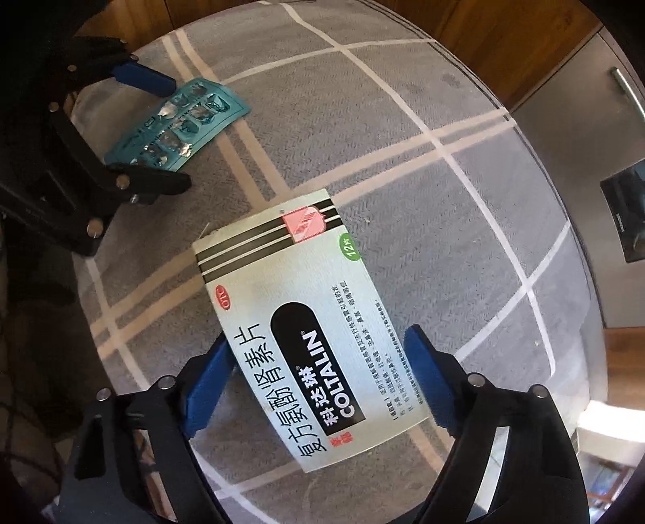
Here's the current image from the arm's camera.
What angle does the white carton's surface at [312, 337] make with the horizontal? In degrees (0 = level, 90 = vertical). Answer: 2 degrees
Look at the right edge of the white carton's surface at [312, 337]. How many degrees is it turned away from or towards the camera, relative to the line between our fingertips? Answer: 6 degrees away
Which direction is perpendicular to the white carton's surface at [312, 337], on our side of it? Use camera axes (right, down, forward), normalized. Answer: [0.11, -0.19, -0.98]
